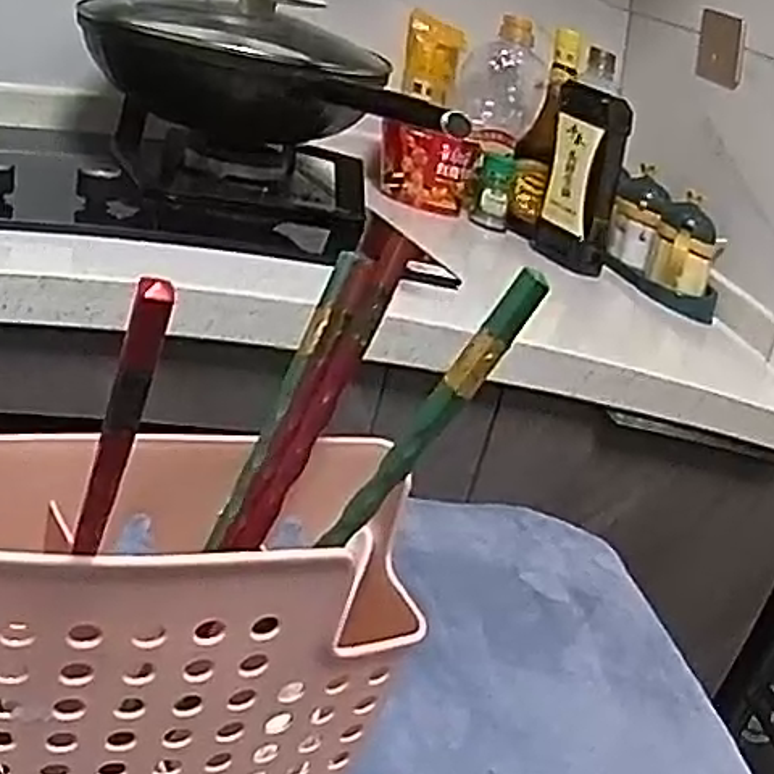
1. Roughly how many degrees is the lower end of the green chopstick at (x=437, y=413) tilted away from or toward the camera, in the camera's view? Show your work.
Ends: lower (x=325, y=549); upper (x=540, y=273)
Axis, upper to lower (right, down, forward): [-0.60, 0.75, 0.28]
Result: away by 16 degrees
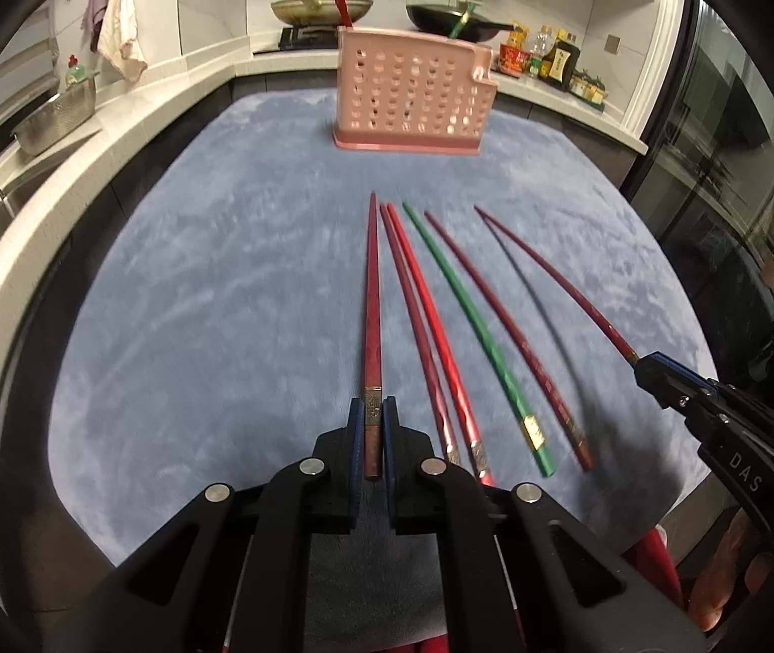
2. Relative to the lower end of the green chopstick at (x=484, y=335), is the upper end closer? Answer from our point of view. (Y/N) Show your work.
Ends: upper (x=403, y=201); lower (x=550, y=475)
Axis, lower to upper (right, down, forward): [-0.33, -0.82, 0.47]
Result: N
